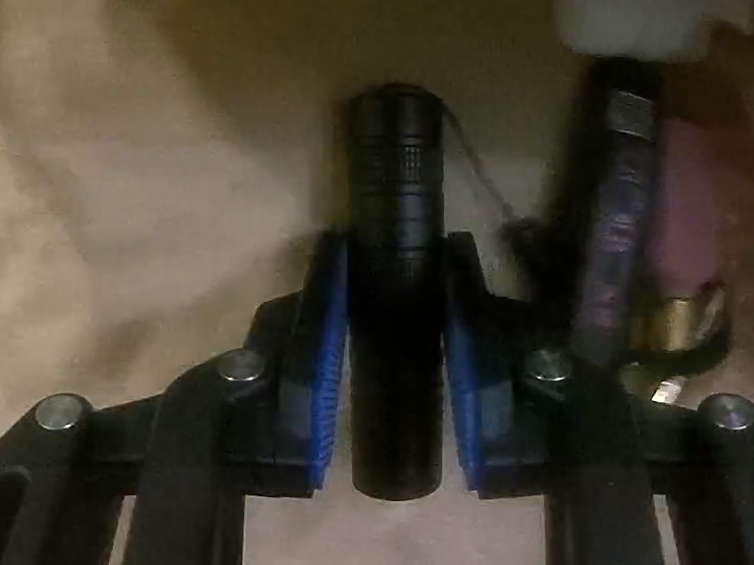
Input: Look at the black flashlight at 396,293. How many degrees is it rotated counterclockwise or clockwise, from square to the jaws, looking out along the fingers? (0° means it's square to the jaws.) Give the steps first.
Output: Ends: upper 391,82; lower 400,500
Axis, lower to upper (right, down, forward): (-0.02, -1.00, -0.05)
Fingers: (0.01, -0.55, 0.83)
Result: Counterclockwise by 2 degrees.
